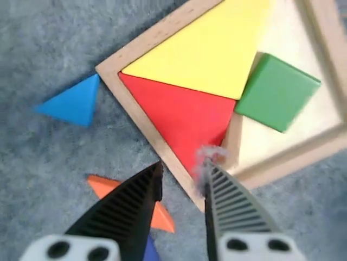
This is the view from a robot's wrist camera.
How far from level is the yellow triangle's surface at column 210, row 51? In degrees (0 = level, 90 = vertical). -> 1 degree
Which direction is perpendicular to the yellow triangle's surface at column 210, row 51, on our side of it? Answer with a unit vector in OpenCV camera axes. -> (-0.06, 0.42, -0.91)
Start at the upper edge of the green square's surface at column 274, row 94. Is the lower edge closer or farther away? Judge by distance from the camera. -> Farther away
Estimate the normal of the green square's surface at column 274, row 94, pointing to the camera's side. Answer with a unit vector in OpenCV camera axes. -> (-0.05, 0.44, -0.90)
